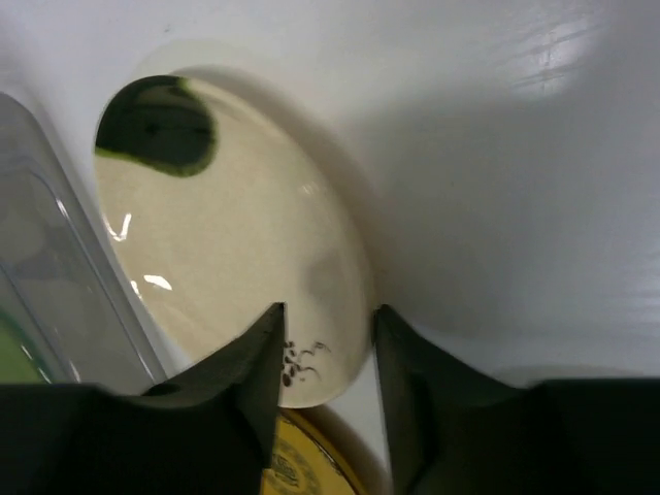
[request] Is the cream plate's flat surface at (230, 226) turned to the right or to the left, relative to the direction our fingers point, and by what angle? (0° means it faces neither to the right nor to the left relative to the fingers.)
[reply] left by 31°
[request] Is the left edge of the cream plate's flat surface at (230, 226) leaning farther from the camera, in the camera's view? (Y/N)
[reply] Y
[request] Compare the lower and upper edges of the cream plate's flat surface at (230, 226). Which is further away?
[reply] lower
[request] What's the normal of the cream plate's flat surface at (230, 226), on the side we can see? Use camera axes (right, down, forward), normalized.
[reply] x=-0.49, y=0.41, z=-0.77
